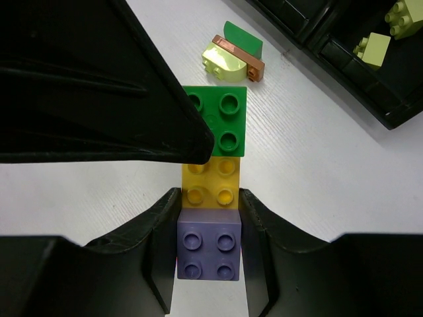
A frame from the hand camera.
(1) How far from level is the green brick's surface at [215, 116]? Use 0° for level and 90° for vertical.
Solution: 13 deg
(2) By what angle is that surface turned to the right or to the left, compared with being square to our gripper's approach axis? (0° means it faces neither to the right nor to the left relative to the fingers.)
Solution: Left by 1 deg
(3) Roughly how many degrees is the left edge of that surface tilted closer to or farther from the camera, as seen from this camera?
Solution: Farther by 1 deg
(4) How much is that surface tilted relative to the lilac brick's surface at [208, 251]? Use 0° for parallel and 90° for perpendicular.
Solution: 2 deg
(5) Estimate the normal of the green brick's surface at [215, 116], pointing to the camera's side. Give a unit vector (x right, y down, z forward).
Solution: (-0.03, 0.07, -1.00)
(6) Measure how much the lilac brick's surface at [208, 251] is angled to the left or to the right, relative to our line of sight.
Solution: Left by 1 deg
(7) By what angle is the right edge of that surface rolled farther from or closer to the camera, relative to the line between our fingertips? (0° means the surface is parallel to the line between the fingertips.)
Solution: Farther by 1 deg
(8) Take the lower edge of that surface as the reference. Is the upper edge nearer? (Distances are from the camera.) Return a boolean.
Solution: True
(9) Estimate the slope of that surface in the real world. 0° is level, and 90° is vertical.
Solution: 15 deg
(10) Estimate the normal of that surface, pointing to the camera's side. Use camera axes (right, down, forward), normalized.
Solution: (0.00, 0.10, -0.99)
